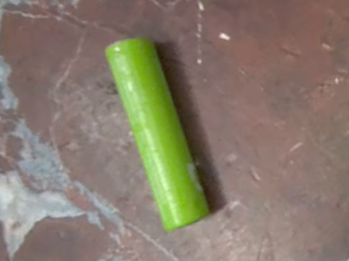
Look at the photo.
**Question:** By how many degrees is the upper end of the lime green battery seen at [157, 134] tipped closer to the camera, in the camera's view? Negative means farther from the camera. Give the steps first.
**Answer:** Ends: upper [127, 39]; lower [186, 225]
Axis, lower to upper (right, down, forward): x=-0.29, y=-0.95, z=0.14
Result: -9

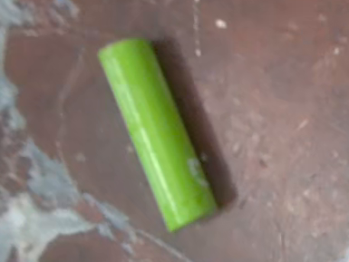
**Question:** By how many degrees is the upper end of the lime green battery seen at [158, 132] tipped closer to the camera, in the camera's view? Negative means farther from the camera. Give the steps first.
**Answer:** Ends: upper [119, 41]; lower [195, 221]
Axis, lower to upper (right, down, forward): x=-0.37, y=-0.90, z=0.23
Result: -14

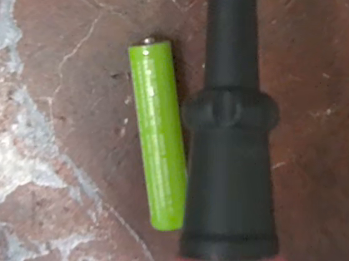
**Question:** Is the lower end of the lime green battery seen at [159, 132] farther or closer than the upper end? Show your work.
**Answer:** Ends: lower [172, 230]; upper [146, 38]
Axis, upper to lower (right, down, forward): x=0.15, y=0.96, z=0.22
Result: farther

